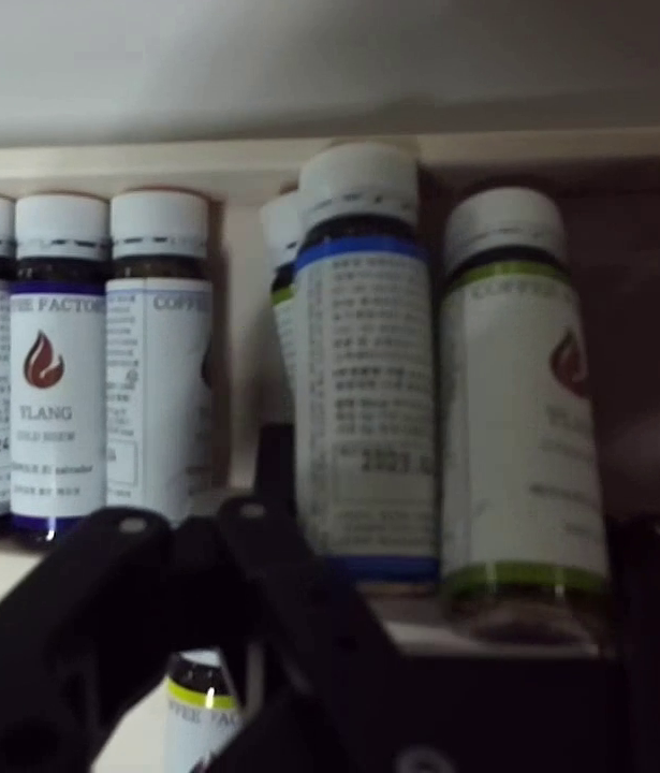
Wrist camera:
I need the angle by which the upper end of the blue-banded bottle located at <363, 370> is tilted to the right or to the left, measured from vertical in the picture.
0°.
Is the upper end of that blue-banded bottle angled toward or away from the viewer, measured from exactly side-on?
Away.
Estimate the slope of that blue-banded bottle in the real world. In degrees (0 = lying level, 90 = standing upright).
10°.
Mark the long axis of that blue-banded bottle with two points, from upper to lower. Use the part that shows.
<365, 142> and <362, 595>
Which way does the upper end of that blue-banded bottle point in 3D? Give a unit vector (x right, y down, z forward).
[0.01, -0.99, 0.16]
